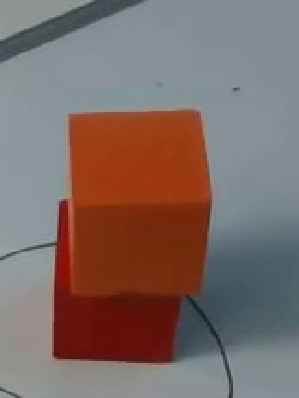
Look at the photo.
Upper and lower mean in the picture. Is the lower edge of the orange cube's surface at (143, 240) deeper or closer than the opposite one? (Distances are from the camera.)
deeper

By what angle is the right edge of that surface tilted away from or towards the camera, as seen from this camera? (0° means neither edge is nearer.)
away from the camera by 4°

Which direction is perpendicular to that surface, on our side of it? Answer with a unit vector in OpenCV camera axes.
(0.05, 0.70, -0.71)

